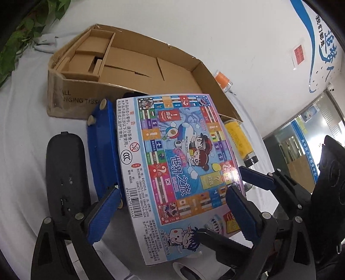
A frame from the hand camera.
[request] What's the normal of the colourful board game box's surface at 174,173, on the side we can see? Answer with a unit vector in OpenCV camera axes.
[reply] [0.24, -0.38, -0.89]
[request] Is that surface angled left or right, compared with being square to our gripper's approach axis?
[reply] right
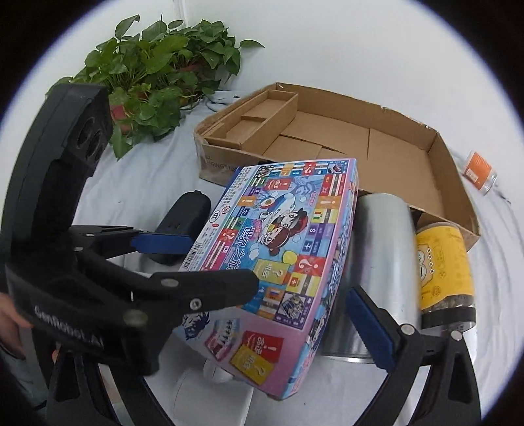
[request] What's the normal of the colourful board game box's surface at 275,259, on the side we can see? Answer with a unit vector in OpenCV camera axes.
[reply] [-0.36, -0.65, -0.67]
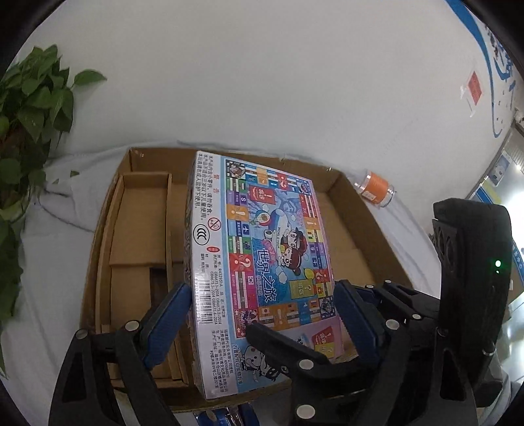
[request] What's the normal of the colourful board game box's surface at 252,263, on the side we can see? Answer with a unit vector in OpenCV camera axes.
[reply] [0.47, -0.41, -0.78]
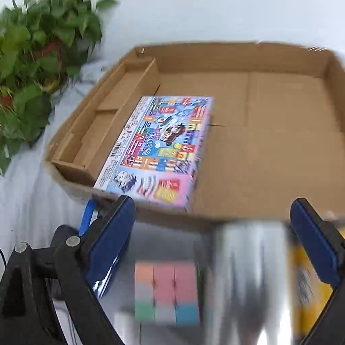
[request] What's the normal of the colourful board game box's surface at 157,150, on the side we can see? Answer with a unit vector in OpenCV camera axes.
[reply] [-0.21, -0.53, -0.82]
